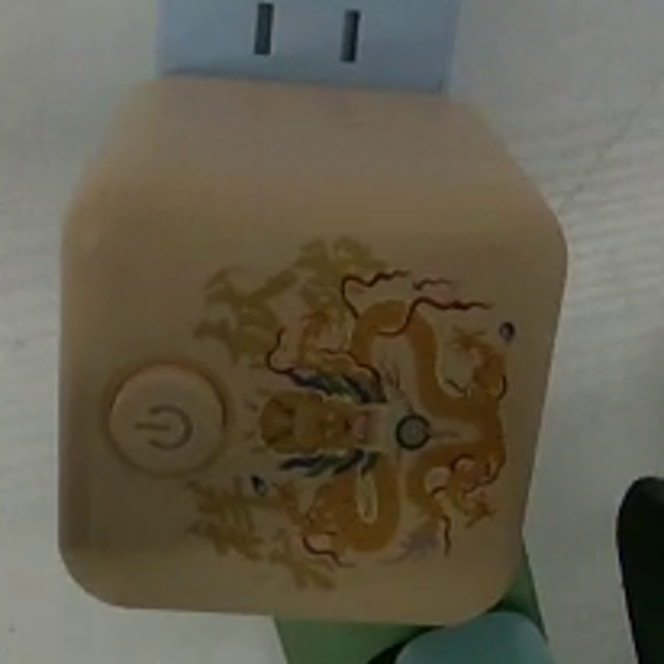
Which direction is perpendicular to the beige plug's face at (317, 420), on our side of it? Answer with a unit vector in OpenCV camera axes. x=0.07, y=0.36, z=-0.93
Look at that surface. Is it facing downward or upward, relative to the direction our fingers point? up
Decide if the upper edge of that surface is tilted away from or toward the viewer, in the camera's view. toward
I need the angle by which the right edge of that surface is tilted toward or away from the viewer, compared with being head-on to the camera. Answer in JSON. {"direction": "away", "degrees": 4}
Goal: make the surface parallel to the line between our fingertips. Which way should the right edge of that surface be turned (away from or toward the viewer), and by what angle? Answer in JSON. {"turn": "toward", "degrees": 2}
